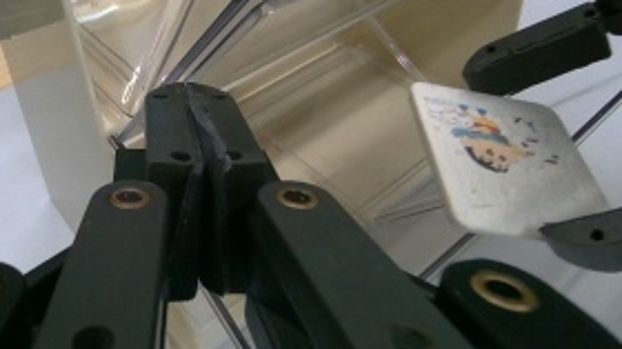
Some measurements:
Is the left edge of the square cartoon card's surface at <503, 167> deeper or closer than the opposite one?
Closer
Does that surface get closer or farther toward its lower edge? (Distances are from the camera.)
Closer
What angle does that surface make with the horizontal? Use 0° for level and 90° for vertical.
19 degrees
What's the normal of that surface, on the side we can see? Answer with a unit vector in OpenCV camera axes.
[0.42, -0.49, -0.76]
